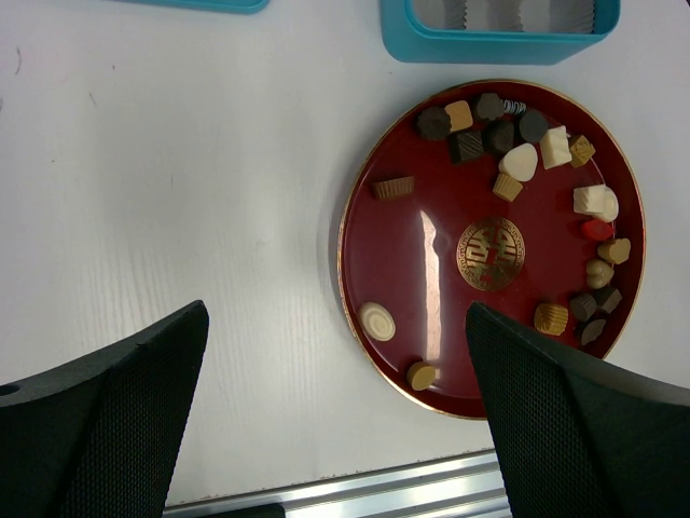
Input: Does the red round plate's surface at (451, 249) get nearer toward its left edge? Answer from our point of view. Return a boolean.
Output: true
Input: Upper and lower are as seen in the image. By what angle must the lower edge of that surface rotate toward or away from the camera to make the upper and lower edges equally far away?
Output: turn it toward the camera by 5°
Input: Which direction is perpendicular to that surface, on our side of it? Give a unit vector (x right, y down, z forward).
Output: x=0.21, y=0.10, z=-0.97
